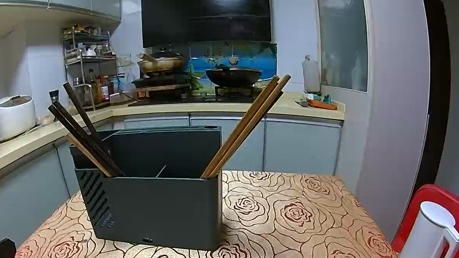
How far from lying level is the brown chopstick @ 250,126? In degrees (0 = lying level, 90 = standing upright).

54°

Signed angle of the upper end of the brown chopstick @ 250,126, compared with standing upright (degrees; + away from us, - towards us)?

0

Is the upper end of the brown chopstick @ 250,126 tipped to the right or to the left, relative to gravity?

Right

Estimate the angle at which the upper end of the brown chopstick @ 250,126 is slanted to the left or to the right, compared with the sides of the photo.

38° right

